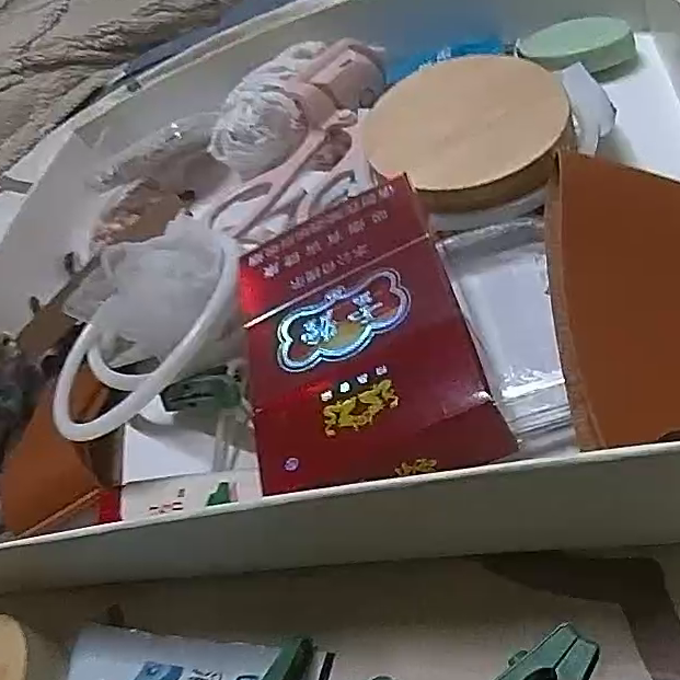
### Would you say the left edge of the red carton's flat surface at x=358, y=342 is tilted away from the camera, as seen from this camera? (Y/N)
Y

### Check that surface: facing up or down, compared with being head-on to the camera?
Up

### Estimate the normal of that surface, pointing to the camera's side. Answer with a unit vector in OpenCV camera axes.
x=-0.47, y=-0.56, z=-0.69

